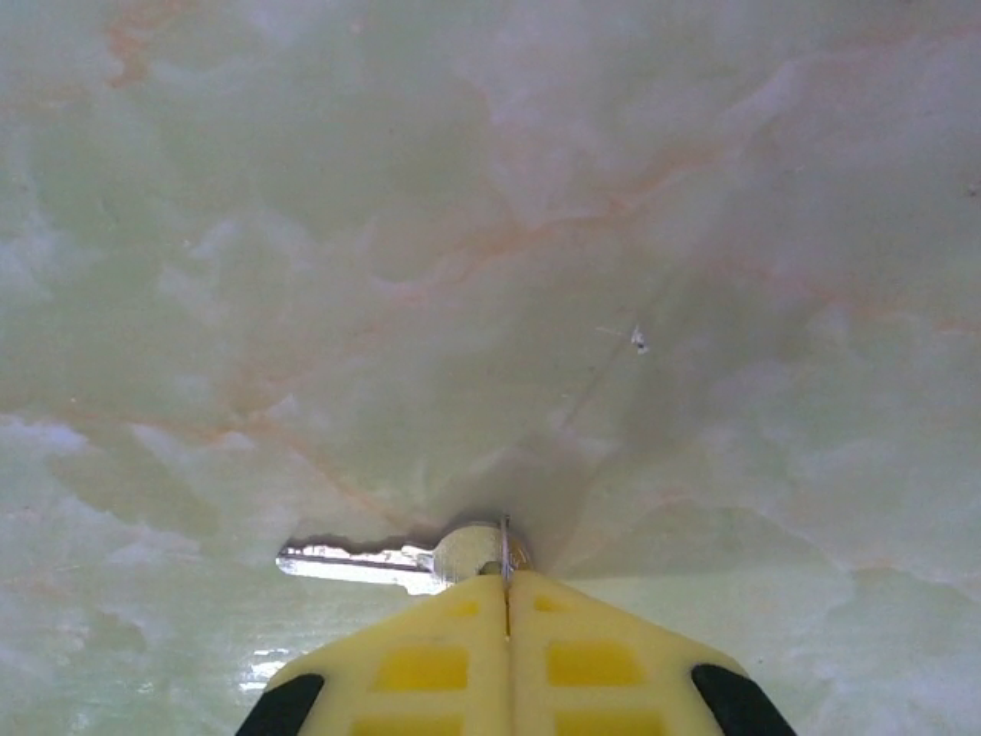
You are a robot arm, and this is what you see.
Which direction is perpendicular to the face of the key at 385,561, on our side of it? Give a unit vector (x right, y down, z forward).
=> [-0.10, 0.26, -0.96]
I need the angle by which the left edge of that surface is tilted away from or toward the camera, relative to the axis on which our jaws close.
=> away by 5°
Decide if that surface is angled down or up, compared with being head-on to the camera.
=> down
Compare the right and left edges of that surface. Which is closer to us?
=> right
